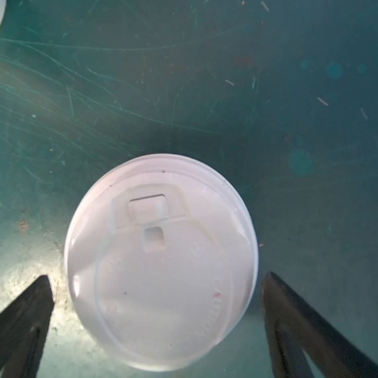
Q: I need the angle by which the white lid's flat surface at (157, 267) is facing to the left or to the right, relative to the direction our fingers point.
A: 0°
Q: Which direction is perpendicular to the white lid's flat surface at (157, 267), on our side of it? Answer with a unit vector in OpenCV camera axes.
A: x=0.17, y=-0.06, z=-0.98
